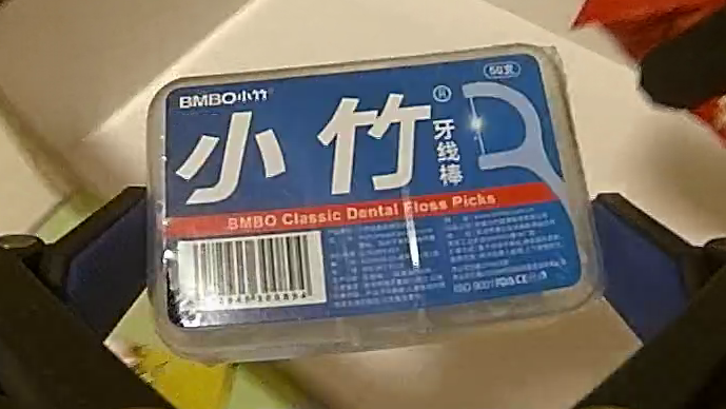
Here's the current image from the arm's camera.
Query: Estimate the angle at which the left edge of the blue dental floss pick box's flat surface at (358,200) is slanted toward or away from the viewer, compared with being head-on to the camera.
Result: 2 degrees away from the viewer
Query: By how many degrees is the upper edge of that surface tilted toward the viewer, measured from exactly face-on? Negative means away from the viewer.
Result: -15
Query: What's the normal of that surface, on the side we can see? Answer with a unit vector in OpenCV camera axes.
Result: x=-0.03, y=-0.25, z=-0.97
